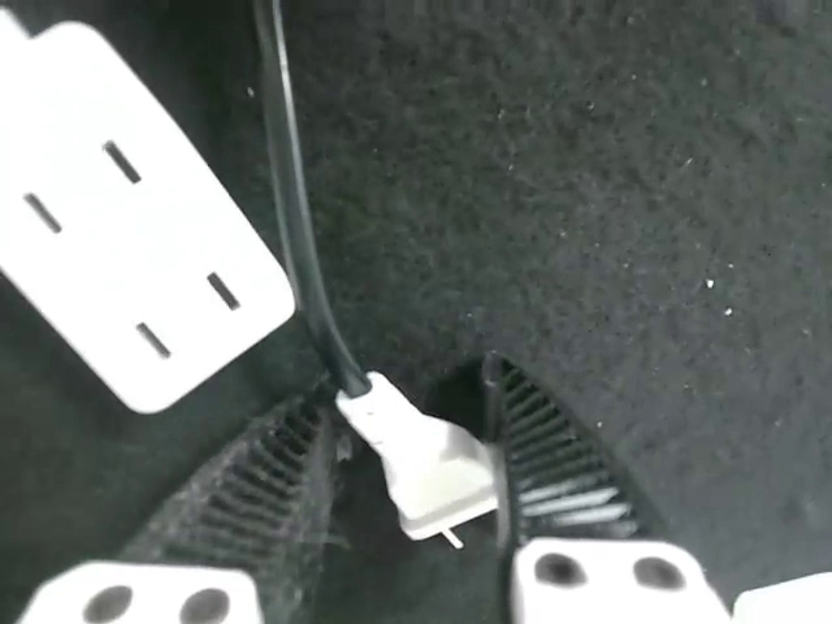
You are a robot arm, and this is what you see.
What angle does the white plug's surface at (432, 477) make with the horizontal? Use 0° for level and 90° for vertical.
13°
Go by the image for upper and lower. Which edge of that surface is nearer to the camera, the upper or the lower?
upper
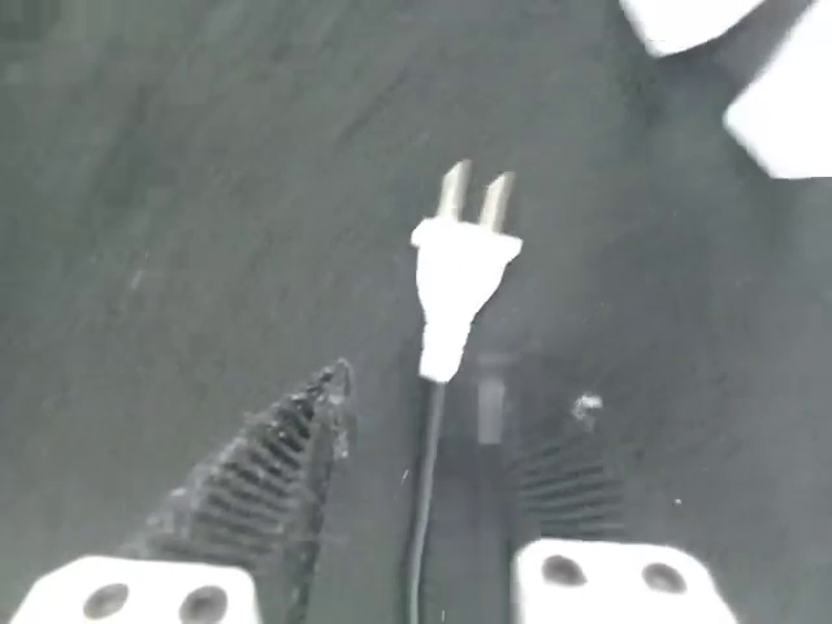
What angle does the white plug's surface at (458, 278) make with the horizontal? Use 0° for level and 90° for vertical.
1°
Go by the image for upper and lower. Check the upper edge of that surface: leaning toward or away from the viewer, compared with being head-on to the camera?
toward
